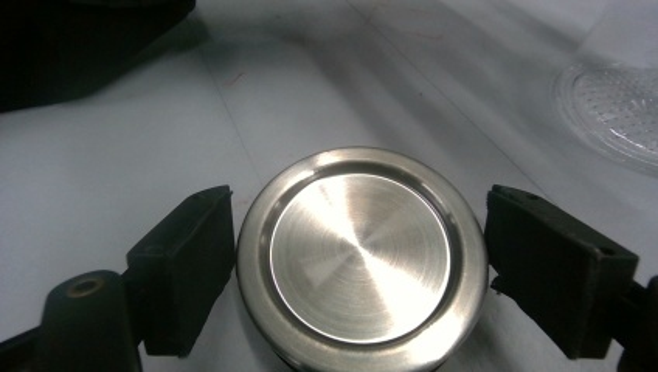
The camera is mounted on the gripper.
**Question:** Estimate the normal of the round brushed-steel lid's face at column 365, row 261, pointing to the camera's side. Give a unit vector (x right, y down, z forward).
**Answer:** (-0.07, -0.54, -0.84)

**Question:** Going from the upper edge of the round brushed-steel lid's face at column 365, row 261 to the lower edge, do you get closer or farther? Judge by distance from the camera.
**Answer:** Closer

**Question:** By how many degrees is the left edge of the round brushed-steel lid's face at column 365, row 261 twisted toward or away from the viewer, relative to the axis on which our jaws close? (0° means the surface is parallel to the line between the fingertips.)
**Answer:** 5 deg away

